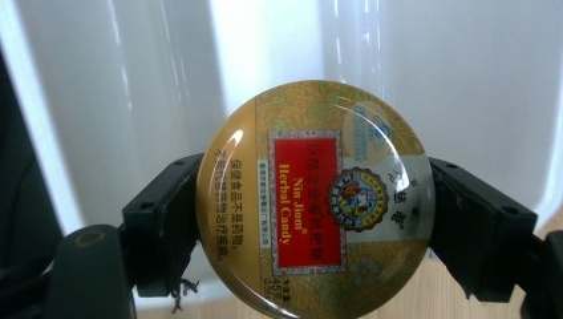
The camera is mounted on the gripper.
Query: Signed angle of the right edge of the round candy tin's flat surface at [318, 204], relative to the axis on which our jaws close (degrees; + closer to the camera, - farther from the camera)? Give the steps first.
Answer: Normal (right, down, forward): [0.03, 0.05, -1.00]
Line between the fingertips: [1.00, 0.01, 0.01]
Result: -1
